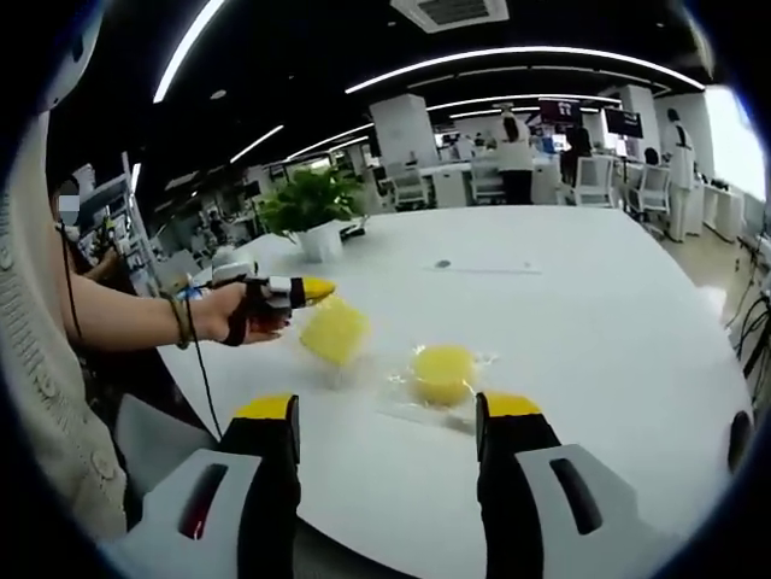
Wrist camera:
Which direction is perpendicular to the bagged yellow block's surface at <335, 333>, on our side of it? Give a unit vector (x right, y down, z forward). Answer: [0.14, -0.32, -0.94]
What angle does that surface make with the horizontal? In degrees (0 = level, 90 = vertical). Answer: 47°
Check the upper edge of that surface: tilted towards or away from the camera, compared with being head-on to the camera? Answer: Away
